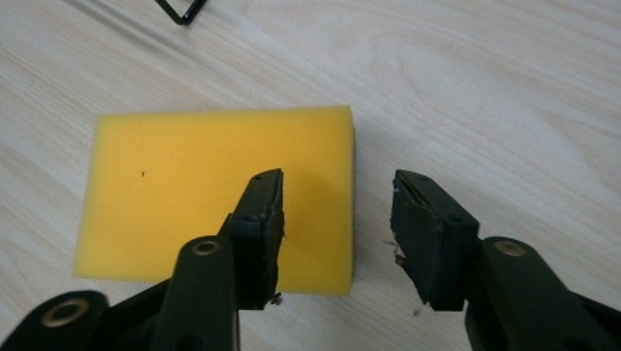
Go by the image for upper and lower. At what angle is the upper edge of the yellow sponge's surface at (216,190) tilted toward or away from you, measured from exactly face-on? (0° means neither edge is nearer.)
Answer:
5 degrees away.
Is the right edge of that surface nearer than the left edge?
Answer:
Yep.
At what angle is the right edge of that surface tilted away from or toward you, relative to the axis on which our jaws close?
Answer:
7 degrees toward.
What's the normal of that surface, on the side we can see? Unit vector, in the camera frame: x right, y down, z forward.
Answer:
(-0.11, -0.12, -0.99)
